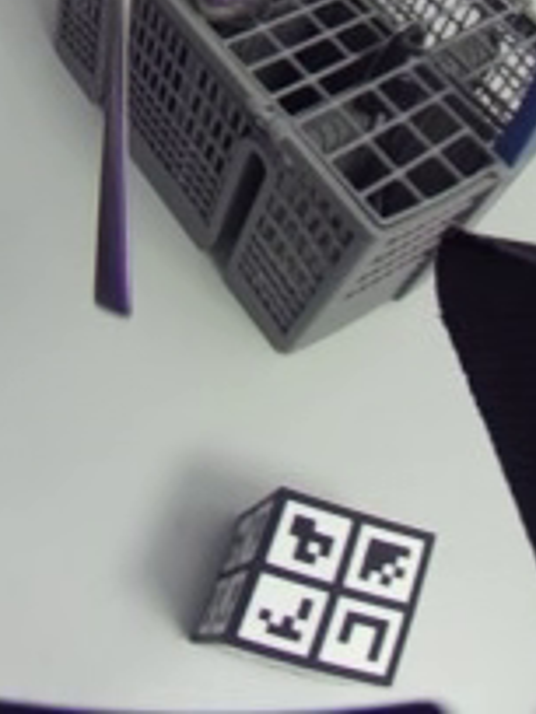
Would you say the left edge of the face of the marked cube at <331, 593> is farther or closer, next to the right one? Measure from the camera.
Closer.
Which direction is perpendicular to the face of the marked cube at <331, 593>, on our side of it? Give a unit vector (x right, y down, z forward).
[0.24, -0.36, -0.90]
